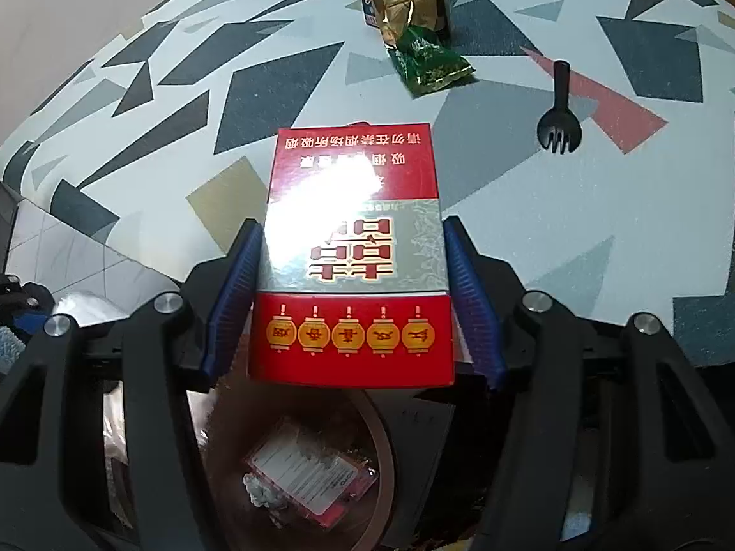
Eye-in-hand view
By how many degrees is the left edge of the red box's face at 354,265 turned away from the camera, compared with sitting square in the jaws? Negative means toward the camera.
6
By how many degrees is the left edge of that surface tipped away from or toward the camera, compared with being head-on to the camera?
away from the camera by 5°
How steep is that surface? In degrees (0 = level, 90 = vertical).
14°
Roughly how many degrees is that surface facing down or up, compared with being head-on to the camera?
up by 19°
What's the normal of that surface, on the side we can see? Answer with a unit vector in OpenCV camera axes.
[-0.06, -0.30, -0.95]
